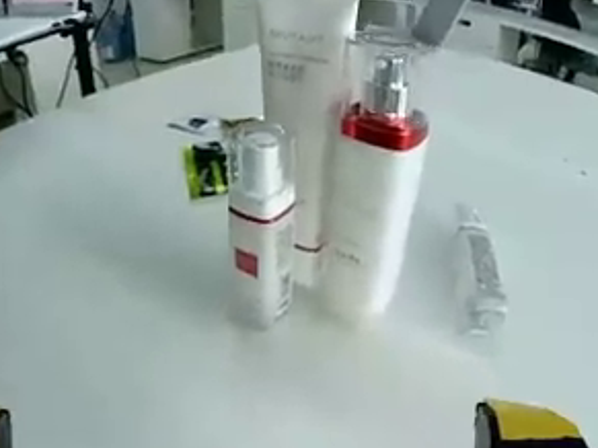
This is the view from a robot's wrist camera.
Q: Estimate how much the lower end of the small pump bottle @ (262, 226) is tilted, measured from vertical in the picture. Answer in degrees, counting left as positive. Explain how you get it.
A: Ends: lower (262, 327); upper (262, 124)
Result: 0
